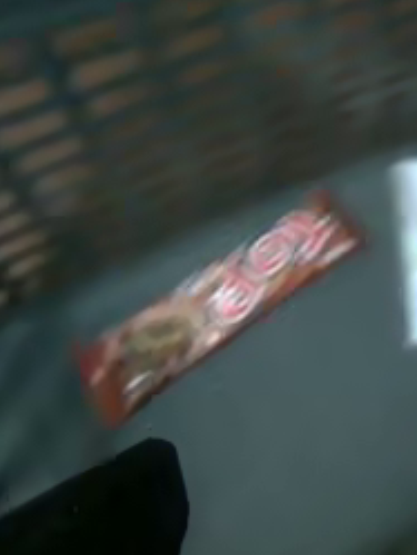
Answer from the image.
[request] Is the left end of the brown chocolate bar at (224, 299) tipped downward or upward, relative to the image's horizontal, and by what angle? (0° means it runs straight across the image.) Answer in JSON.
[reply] {"direction": "down", "degrees": 35}
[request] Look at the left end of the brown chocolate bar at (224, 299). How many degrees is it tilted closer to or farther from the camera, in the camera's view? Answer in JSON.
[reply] {"direction": "closer", "degrees": 1}
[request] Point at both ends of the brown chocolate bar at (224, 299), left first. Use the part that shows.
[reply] (86, 396) and (344, 215)
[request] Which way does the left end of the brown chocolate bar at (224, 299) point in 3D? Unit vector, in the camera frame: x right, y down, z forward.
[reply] (-0.81, 0.59, -0.02)
